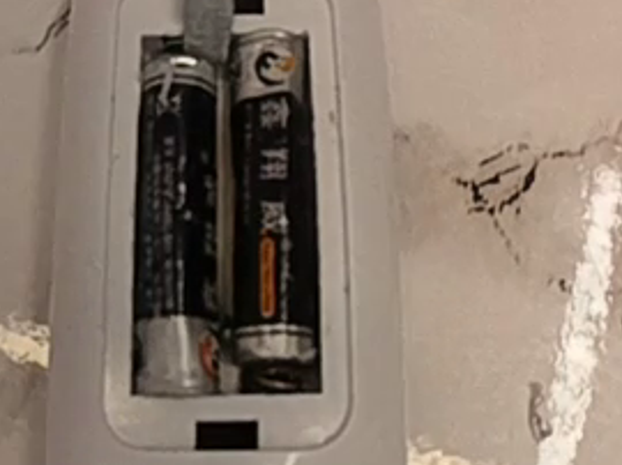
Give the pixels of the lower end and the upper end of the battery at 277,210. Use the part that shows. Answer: 276,390 and 277,30
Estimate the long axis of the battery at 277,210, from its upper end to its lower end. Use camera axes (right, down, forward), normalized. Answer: (0.01, 0.96, -0.27)
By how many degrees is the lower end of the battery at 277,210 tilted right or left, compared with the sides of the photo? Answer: 0 degrees
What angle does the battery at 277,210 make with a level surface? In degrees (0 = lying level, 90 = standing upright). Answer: 1 degree
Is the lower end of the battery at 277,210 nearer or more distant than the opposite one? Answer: Nearer
